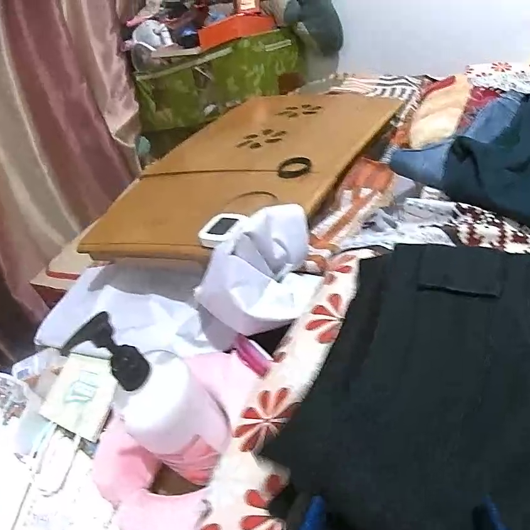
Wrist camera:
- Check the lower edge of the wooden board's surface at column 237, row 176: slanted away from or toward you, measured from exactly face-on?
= toward
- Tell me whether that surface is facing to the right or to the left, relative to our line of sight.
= left
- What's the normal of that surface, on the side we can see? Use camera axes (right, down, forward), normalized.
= [-0.23, -0.74, -0.63]
